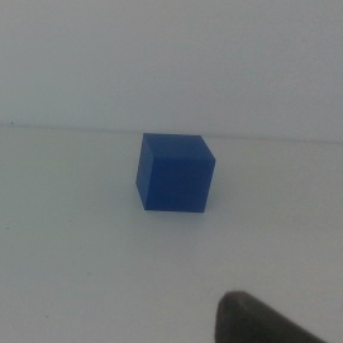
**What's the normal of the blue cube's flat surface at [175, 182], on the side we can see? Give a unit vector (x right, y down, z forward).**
(0.14, 0.52, -0.84)

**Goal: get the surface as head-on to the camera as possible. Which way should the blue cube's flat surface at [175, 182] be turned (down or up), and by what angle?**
Turn it 33 deg up

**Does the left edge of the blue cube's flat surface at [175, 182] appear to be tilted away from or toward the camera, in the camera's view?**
Toward

